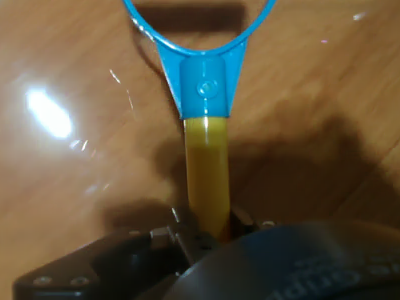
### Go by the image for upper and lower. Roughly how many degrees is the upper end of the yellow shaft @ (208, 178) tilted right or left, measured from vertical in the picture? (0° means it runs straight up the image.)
4 deg left

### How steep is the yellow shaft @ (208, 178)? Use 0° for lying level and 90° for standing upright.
3 deg

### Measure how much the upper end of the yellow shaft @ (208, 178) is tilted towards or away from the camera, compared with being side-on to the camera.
5 deg towards

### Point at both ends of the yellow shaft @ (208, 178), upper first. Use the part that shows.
(203, 117) and (213, 242)

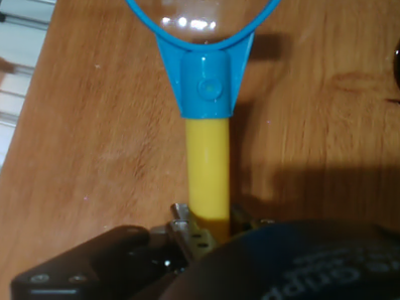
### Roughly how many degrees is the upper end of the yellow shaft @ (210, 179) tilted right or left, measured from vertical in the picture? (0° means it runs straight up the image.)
4 deg left

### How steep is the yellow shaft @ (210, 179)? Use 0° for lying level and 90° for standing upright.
23 deg

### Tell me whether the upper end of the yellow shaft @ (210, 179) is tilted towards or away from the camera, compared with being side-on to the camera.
Towards

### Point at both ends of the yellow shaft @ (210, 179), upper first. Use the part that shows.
(206, 119) and (214, 243)

